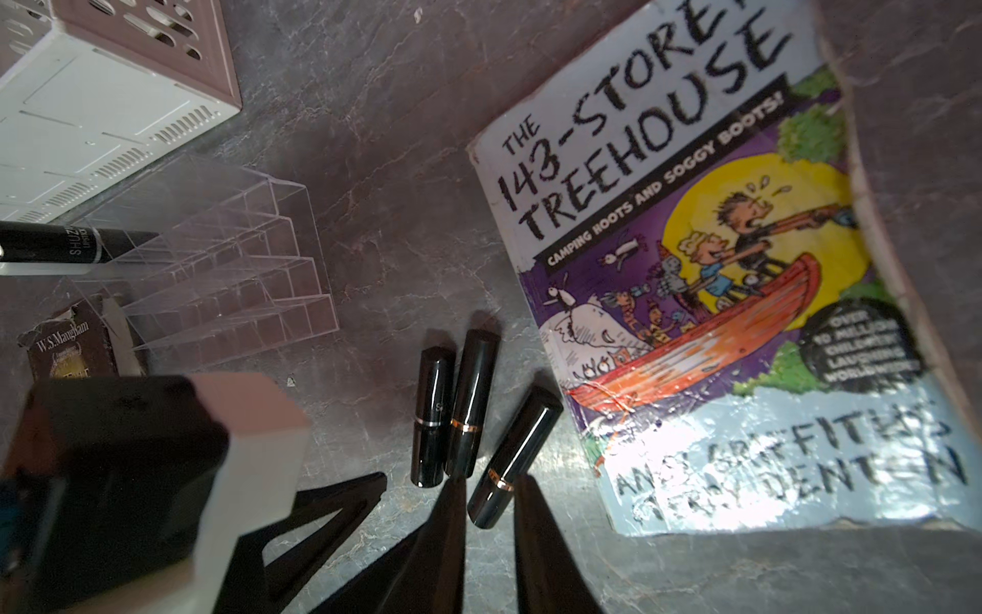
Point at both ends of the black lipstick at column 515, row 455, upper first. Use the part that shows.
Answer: column 549, row 392 and column 476, row 525
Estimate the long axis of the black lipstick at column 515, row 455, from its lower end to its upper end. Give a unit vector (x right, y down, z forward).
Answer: x=0.45, y=-0.87, z=-0.21
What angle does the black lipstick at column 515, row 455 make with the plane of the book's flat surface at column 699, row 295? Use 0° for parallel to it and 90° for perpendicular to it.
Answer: 10°
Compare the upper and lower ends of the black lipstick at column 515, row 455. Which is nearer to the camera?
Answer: The upper end
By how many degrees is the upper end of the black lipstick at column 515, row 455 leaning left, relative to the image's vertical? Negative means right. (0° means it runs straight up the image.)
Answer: -29
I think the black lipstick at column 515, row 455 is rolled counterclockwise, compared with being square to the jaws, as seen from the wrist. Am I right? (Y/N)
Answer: N
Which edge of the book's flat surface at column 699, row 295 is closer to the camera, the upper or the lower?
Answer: The upper edge
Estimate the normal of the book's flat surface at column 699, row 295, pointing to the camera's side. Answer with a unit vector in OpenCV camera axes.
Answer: x=-0.46, y=0.17, z=-0.87
